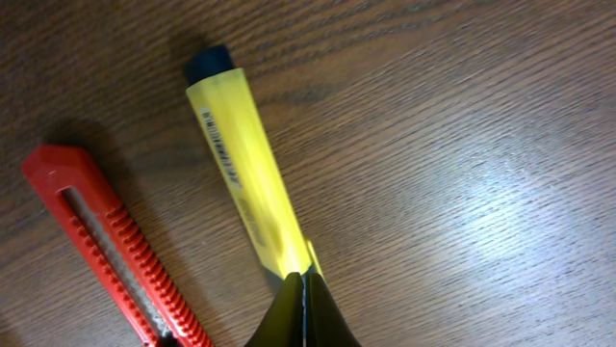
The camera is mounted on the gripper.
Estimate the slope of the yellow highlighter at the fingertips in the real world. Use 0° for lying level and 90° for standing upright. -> 2°
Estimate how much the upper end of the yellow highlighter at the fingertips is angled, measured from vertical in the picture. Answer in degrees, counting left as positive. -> 21
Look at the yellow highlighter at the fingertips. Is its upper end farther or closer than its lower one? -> closer
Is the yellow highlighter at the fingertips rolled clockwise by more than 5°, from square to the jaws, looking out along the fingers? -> no
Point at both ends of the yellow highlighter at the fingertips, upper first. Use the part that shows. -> (203, 50) and (295, 286)
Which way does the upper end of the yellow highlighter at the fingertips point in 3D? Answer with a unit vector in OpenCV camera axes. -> [-0.29, -0.90, -0.33]
